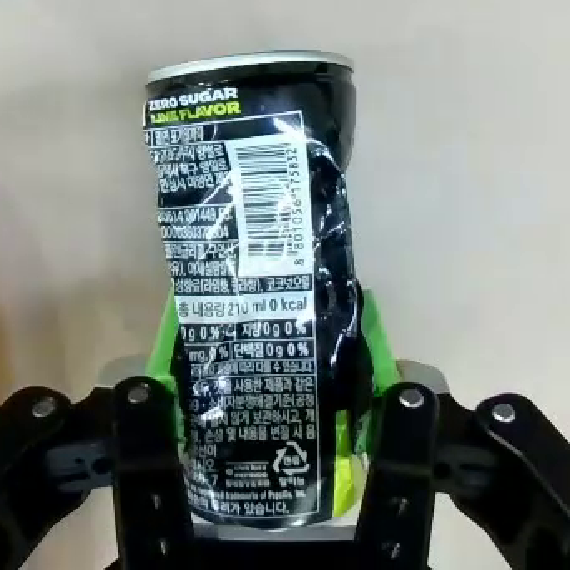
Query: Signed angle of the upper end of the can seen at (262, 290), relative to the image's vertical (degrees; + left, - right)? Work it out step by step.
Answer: Ends: upper (254, 52); lower (266, 528)
Result: 1
